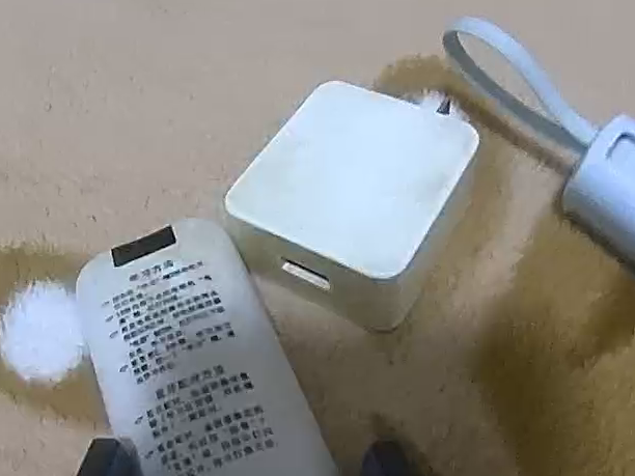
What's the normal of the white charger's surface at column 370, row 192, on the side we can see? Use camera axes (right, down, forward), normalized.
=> [-0.06, -0.56, -0.83]
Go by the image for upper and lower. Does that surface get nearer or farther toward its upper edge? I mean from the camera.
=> farther
